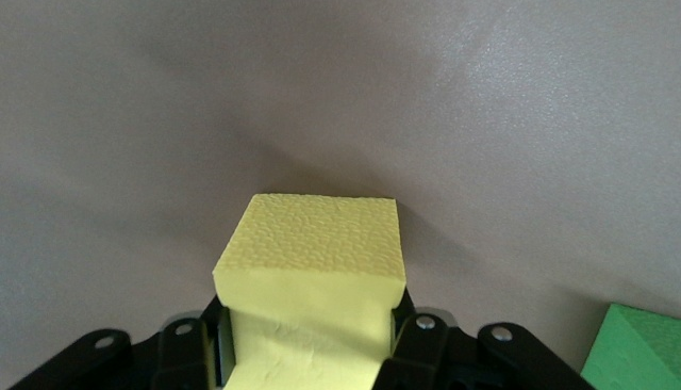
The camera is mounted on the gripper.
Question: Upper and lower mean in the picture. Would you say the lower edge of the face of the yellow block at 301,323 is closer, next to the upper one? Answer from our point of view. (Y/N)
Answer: N

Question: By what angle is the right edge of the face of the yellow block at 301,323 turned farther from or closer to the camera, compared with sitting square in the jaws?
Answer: Closer by 3 degrees.

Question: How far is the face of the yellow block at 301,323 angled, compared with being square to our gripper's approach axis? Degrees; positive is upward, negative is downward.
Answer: -6

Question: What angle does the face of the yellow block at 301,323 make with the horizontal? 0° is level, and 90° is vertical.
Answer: 3 degrees.

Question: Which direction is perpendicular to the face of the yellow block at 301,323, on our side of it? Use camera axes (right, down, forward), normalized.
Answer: [-0.05, 0.35, -0.94]

